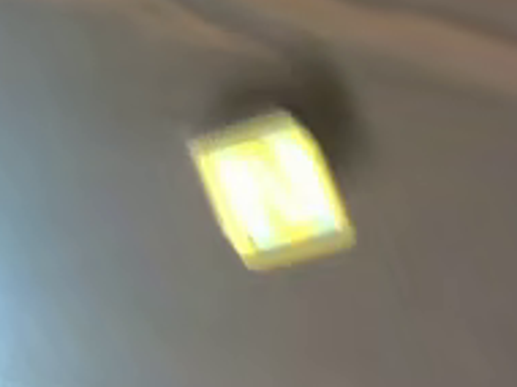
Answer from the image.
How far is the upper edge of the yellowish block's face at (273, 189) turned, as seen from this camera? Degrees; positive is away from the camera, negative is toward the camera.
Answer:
-16
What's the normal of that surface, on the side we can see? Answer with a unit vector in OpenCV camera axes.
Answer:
[0.11, 0.28, -0.95]
